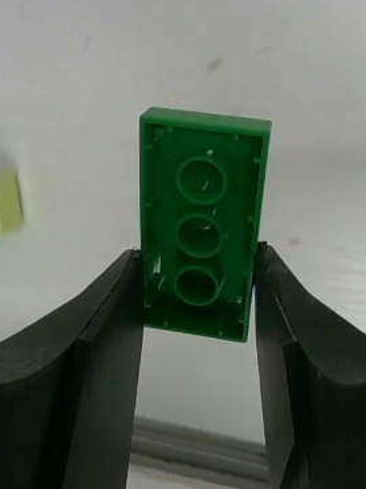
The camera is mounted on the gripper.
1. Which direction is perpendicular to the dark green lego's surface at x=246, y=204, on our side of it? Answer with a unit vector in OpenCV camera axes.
(-0.24, 0.48, -0.85)
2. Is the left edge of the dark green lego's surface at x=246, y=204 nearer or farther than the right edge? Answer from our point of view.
farther
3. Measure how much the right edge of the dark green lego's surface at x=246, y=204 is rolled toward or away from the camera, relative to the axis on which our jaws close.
toward by 10°
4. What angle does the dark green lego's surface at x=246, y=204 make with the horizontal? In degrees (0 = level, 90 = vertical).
11°
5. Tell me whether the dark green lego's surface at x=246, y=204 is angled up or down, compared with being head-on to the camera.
down
